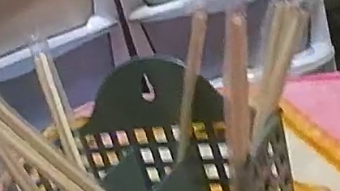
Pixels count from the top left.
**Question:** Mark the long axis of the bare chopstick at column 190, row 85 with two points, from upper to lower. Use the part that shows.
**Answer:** column 202, row 7 and column 181, row 163

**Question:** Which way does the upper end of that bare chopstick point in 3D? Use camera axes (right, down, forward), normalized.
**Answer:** [0.10, -0.94, -0.32]

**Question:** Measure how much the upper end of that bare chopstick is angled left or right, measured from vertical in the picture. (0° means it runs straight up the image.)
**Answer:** 8° right.

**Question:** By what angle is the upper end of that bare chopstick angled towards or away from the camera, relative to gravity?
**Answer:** 2° towards the camera.

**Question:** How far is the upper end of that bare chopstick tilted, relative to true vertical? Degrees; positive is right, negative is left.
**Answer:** 23

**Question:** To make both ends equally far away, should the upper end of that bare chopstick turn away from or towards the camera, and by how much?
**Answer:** Turn it 18° away from the camera.

